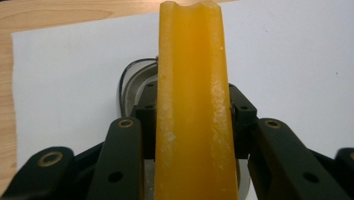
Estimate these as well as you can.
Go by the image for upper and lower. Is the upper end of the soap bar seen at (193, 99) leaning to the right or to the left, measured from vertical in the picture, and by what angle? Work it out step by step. Ends: upper (190, 0); lower (197, 199)
Result: to the left by 2°
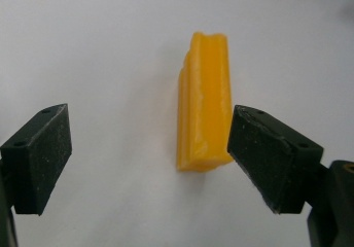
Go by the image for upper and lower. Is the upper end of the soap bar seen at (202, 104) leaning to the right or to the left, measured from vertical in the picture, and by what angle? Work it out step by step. Ends: upper (205, 32); lower (200, 172)
Result: to the right by 2°
